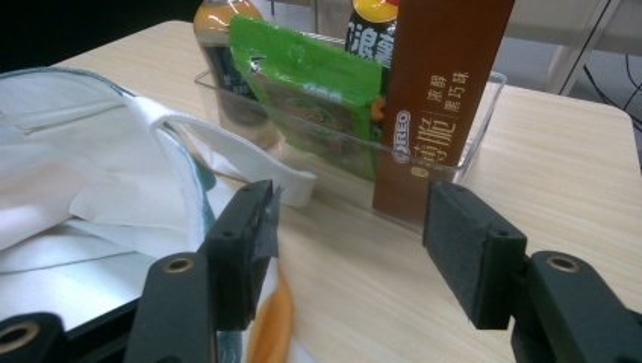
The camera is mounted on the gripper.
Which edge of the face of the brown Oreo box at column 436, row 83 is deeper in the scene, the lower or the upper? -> Lower
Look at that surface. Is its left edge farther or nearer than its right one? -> Farther
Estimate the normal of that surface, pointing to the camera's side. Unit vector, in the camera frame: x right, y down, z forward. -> x=-0.45, y=0.62, z=-0.65
